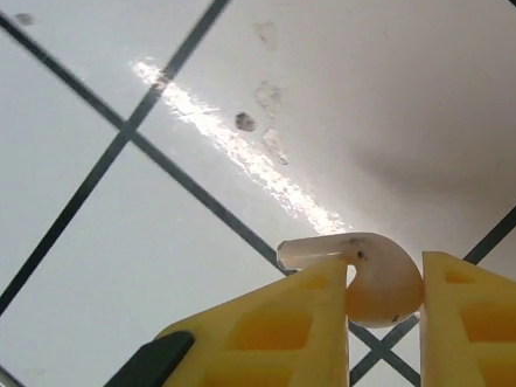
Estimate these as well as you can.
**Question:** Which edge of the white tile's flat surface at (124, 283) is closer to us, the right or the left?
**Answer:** Right

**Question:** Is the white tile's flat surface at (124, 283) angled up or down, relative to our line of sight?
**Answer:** Down

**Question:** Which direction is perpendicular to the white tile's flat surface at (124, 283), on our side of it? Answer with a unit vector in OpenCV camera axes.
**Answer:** x=-0.36, y=0.32, z=-0.88

